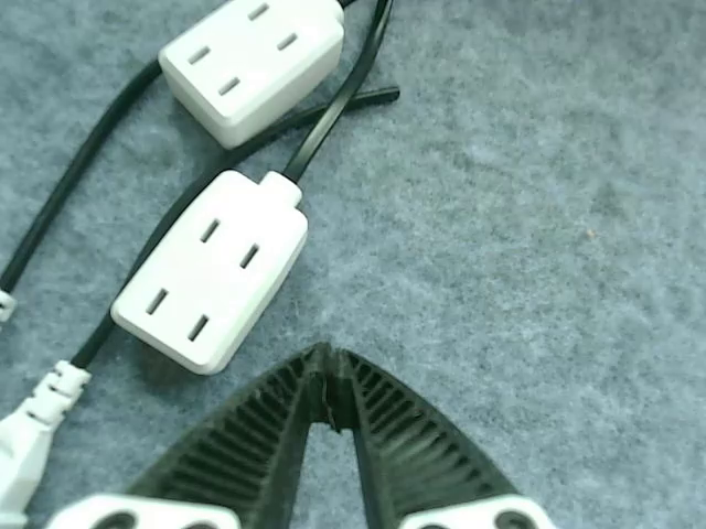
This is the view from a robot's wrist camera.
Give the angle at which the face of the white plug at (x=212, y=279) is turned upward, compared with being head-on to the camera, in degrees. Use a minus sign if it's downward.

12

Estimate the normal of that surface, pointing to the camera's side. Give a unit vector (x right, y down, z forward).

[0.15, -0.23, -0.96]

